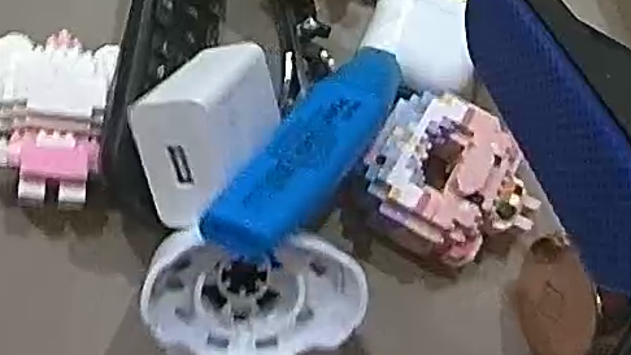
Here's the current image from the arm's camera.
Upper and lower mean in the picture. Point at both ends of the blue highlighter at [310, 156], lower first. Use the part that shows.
[226, 255] and [389, 52]
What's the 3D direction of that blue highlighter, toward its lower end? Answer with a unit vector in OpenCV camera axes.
[-0.39, 0.55, -0.74]
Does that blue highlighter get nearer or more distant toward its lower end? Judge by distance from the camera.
Nearer.
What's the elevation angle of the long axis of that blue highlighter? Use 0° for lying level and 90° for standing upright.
23 deg.
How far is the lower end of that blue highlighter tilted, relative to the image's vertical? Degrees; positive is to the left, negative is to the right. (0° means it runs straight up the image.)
39
